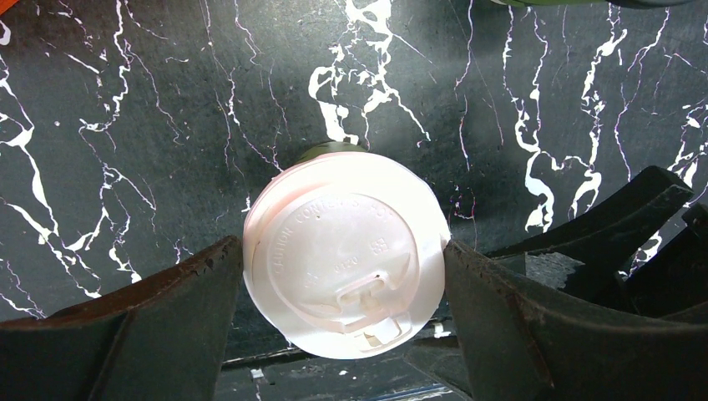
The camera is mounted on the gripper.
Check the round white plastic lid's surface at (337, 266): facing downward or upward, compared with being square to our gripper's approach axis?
up

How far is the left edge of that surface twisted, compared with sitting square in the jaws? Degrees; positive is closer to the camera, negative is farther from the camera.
-2

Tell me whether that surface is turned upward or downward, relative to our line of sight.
down

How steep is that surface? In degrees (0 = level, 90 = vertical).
10 degrees

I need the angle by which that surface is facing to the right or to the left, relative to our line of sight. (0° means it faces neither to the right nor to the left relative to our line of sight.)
left by 3 degrees

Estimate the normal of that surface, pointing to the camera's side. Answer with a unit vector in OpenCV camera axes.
(-0.01, 0.29, -0.96)

